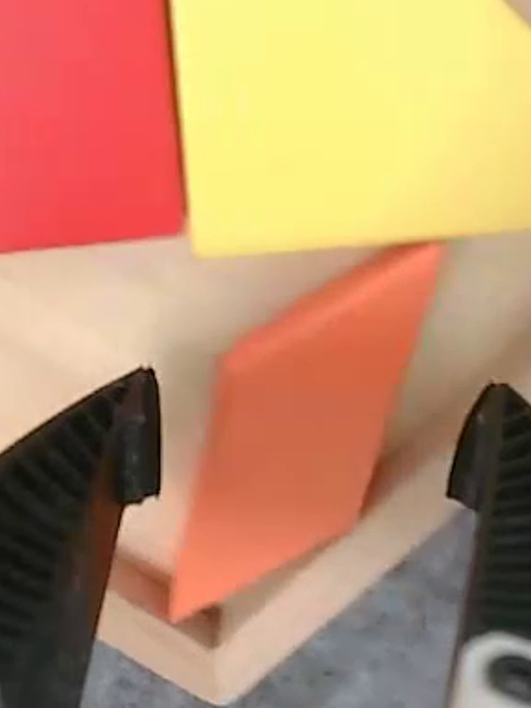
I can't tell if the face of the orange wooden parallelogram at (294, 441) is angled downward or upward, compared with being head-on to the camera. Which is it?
down

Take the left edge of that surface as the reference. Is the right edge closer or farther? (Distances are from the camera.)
farther

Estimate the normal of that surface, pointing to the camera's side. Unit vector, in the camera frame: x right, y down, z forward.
x=0.09, y=0.49, z=-0.87

